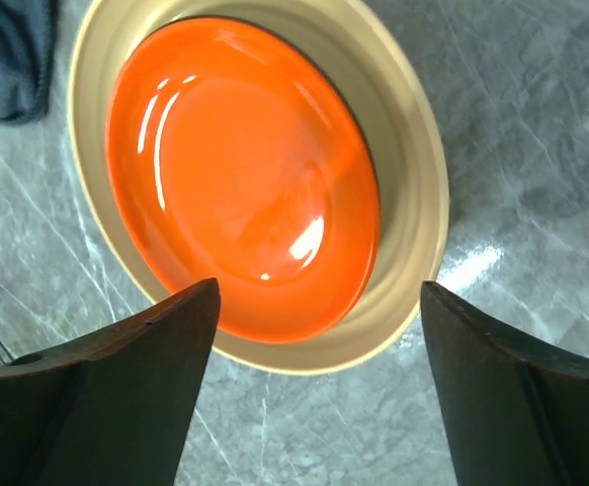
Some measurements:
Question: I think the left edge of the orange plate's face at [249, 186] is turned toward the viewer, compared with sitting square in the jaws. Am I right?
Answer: No

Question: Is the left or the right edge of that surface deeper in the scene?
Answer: The left edge

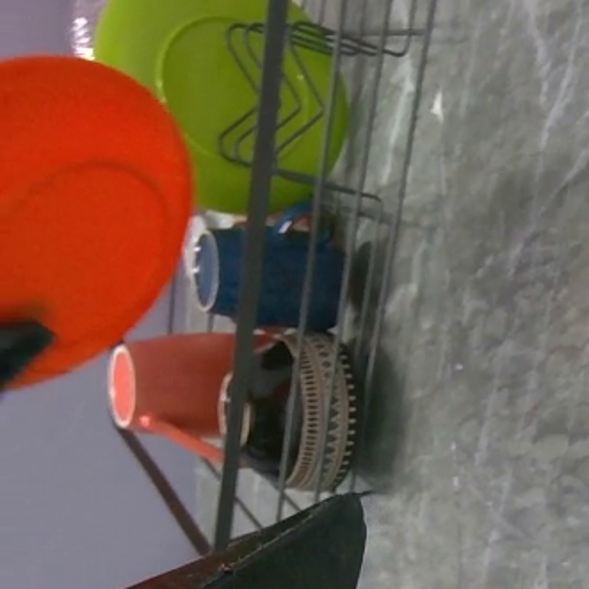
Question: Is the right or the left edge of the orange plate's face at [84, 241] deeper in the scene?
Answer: The right edge

